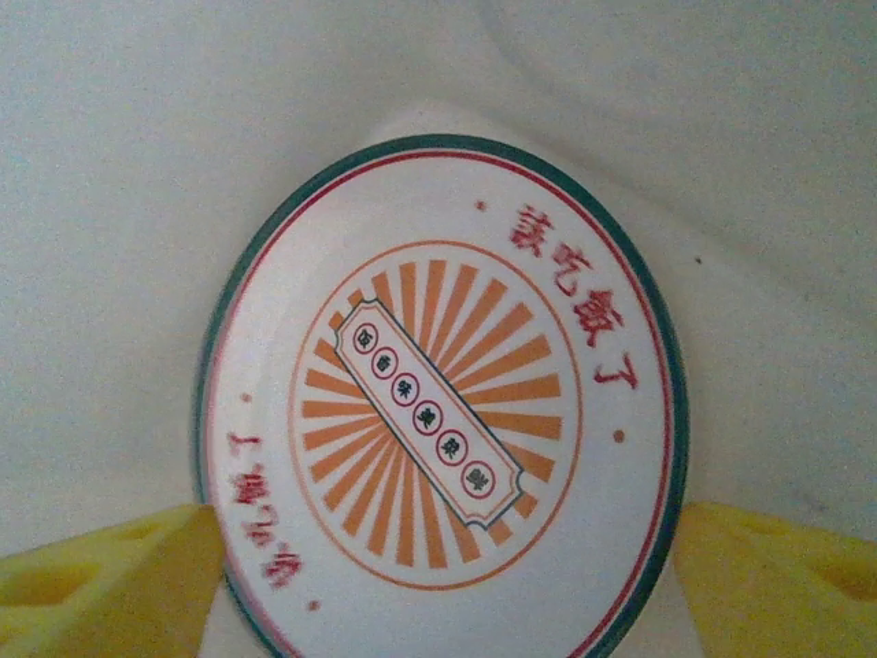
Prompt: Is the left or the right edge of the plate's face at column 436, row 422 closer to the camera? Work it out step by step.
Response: Normal (right, down, forward): (-0.51, -0.15, -0.84)
Result: the right edge

